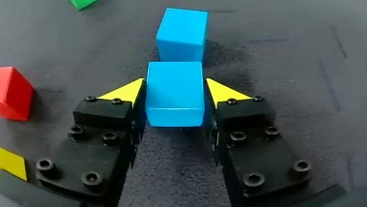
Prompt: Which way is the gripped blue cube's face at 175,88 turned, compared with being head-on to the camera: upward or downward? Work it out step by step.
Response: Normal (right, down, forward): x=-0.01, y=-0.43, z=-0.90
Result: up

